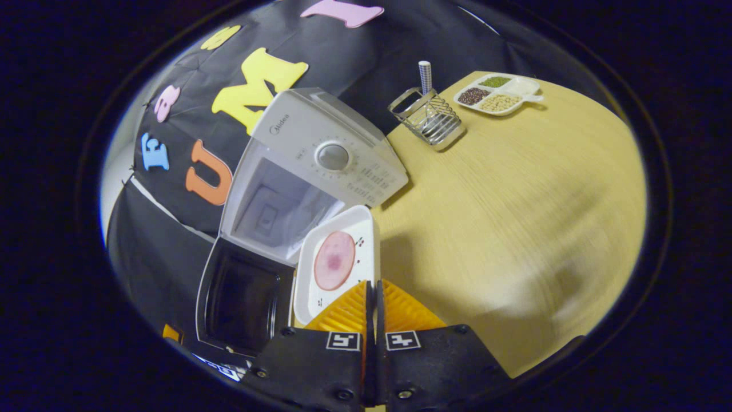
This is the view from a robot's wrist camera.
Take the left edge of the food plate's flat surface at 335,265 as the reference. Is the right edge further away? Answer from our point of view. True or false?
False
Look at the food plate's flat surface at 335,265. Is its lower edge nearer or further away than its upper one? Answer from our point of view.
Nearer
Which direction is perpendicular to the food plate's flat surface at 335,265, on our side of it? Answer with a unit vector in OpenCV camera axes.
x=-0.69, y=-0.44, z=-0.58
